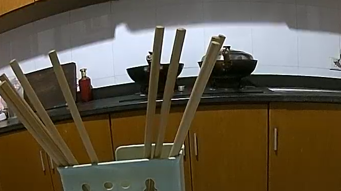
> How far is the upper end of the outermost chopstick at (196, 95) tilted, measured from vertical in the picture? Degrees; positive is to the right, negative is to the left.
21
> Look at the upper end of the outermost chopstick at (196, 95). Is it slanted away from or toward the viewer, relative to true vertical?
Toward.
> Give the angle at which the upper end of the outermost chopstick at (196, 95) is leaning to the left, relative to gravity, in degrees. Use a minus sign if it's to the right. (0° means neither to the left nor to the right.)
-22
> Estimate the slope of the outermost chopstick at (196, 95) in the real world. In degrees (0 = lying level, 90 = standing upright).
62 degrees.
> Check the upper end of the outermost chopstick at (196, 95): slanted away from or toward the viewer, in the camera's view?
Toward.
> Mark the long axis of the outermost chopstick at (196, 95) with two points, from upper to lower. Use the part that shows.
(220, 34) and (173, 157)
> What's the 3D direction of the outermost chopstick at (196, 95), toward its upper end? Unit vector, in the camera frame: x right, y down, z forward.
(0.27, -0.89, -0.37)
